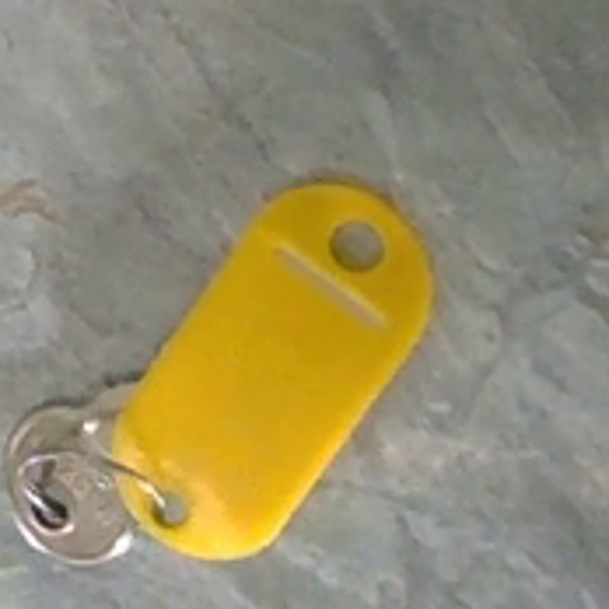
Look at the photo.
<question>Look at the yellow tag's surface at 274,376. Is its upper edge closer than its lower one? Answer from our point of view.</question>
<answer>yes</answer>
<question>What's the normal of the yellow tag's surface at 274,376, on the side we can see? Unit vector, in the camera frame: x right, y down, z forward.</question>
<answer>(-0.18, 0.21, -0.96)</answer>
